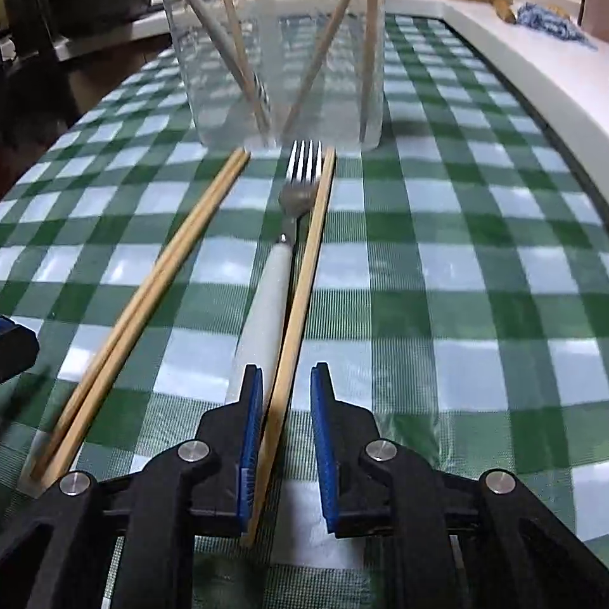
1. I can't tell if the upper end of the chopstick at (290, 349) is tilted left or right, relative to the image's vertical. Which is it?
right
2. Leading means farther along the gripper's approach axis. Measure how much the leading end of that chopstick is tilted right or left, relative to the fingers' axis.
right by 14 degrees
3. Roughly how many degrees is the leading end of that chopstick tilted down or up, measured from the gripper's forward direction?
up by 37 degrees
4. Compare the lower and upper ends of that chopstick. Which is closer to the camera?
the lower end
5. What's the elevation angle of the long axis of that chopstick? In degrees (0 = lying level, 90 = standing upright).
1 degree
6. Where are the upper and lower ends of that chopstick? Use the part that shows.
(332, 148) and (246, 546)
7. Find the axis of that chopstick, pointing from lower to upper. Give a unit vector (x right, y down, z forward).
[0.16, -0.80, 0.58]
